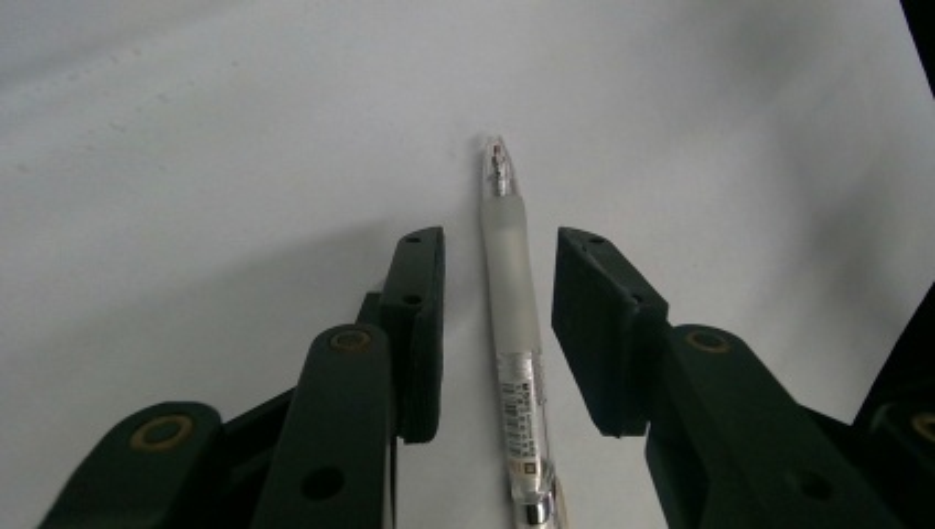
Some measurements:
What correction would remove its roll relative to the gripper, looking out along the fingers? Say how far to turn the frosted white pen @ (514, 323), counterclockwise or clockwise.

turn it clockwise by 6 degrees

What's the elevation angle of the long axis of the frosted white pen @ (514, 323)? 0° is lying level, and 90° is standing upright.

2 degrees

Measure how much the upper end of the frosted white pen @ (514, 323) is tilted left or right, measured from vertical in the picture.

left by 6 degrees

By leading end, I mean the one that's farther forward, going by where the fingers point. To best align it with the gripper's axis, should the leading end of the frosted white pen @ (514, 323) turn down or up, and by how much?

turn it down by 70 degrees

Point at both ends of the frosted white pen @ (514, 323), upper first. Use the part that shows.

(494, 137) and (536, 527)

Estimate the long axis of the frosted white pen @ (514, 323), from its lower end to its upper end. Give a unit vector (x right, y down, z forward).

(-0.10, -0.99, 0.04)

